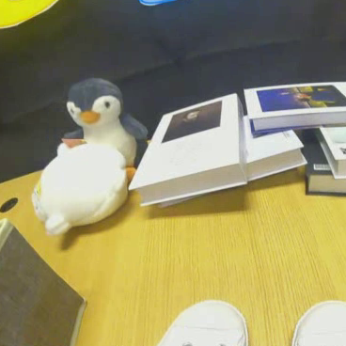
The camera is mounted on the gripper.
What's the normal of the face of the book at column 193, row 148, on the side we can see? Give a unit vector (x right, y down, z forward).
[-0.42, -0.77, -0.47]
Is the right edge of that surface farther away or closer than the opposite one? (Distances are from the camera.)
closer
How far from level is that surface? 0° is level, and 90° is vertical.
8 deg
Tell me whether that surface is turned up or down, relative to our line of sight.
up
